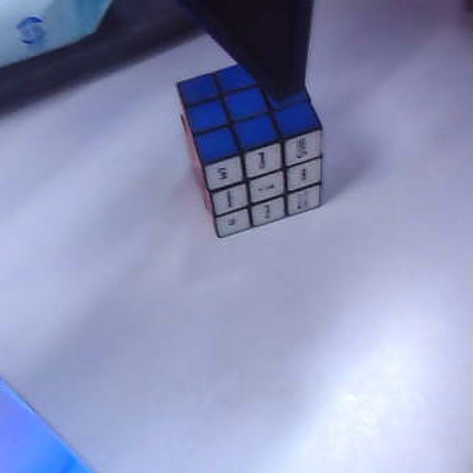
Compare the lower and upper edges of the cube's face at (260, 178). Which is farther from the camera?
lower
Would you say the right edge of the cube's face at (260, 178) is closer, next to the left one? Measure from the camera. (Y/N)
N
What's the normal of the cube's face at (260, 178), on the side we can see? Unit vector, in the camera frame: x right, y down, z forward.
[0.27, 0.73, -0.63]
